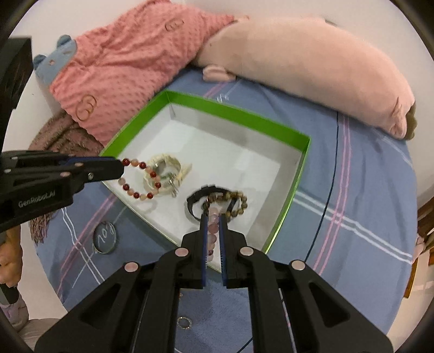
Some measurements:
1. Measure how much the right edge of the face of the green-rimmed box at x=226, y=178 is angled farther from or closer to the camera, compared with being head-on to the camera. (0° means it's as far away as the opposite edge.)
2° closer.
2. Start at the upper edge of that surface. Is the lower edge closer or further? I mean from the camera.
Closer.
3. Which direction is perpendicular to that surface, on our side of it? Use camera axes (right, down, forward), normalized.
x=-0.08, y=-0.47, z=-0.88
